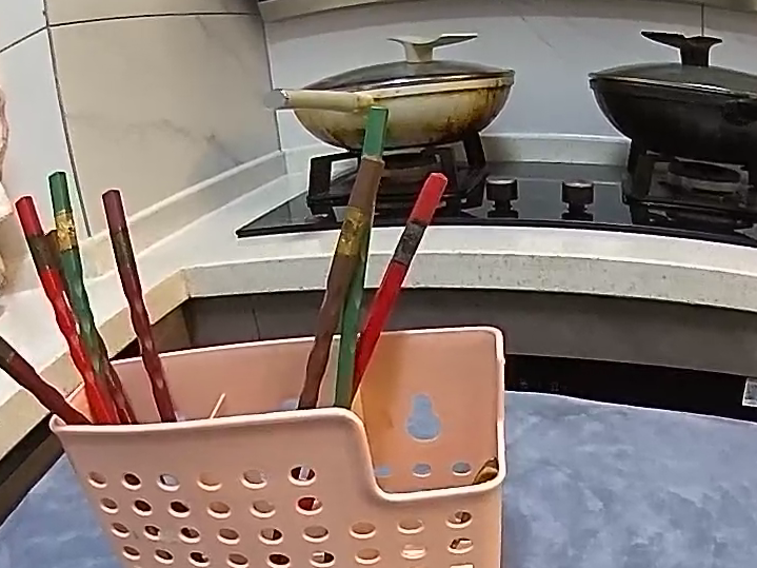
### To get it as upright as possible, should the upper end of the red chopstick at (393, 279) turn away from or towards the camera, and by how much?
turn it towards the camera by 14°

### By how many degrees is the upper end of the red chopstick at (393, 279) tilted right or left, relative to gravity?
right by 28°

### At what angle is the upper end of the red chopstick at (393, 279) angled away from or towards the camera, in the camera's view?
towards the camera by 4°

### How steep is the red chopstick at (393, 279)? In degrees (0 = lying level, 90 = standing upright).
59°

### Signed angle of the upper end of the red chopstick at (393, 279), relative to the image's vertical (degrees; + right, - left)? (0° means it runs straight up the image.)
23

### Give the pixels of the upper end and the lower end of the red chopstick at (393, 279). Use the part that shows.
(440, 172) and (350, 388)

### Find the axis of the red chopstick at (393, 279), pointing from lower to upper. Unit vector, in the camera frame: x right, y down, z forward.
[0.36, -0.93, -0.09]

